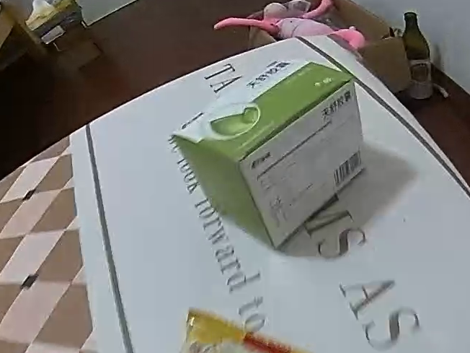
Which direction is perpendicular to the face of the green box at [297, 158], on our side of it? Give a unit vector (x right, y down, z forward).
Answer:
[0.61, 0.34, -0.71]
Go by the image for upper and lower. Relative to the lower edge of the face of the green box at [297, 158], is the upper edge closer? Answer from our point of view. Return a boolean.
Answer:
True
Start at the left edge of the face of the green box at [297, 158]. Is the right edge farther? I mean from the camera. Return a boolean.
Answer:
True
